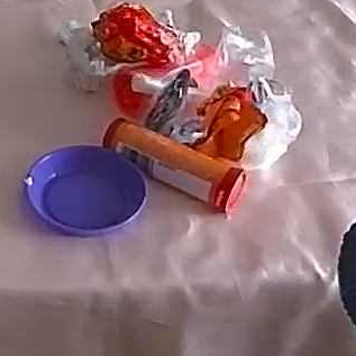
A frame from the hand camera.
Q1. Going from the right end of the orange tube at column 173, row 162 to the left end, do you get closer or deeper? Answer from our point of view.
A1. deeper

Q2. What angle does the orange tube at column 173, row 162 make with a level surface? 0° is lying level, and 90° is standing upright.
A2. 2 degrees

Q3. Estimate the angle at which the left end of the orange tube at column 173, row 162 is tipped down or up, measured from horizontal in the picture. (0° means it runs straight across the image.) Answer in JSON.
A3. {"direction": "up", "degrees": 28}

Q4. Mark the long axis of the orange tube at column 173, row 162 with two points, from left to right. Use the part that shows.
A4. column 108, row 128 and column 239, row 196

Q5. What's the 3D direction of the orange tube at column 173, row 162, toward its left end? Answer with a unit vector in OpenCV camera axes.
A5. (-0.85, -0.46, 0.25)

